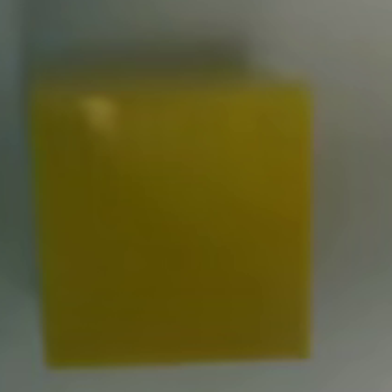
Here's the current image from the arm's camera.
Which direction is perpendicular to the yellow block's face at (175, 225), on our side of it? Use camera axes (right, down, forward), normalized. [0.14, 0.18, -0.97]
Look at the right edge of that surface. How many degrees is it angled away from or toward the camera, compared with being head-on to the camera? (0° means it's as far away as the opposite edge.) away by 7 degrees
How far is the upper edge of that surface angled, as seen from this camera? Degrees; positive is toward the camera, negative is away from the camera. 12
